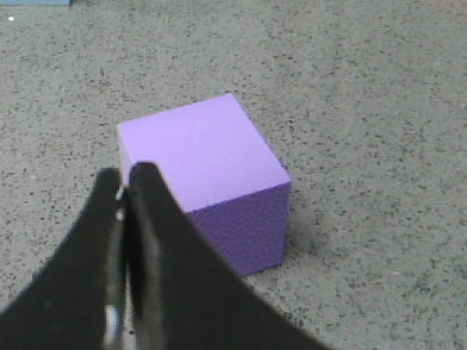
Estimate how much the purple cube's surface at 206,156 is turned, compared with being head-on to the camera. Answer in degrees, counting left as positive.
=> -1
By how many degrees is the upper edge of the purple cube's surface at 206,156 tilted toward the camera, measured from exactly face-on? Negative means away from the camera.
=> -42
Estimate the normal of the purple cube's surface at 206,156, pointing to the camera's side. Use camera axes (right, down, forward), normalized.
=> x=0.05, y=-0.64, z=-0.76
